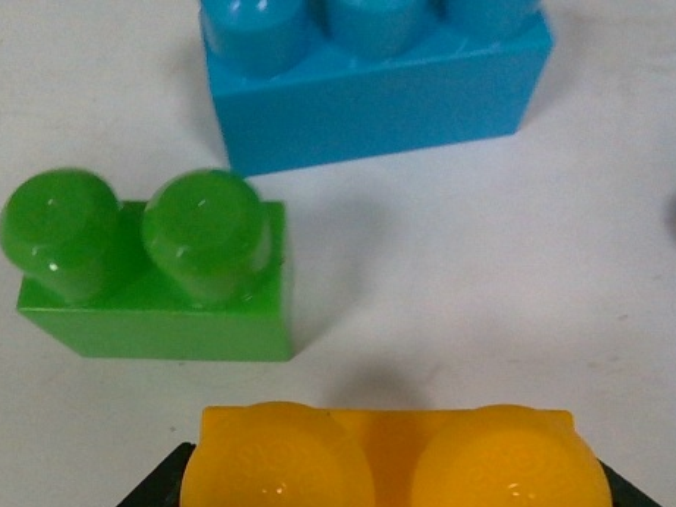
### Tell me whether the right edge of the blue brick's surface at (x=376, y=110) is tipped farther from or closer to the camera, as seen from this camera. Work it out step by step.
Normal (right, down, forward): (0.19, 0.87, -0.46)
Result: farther

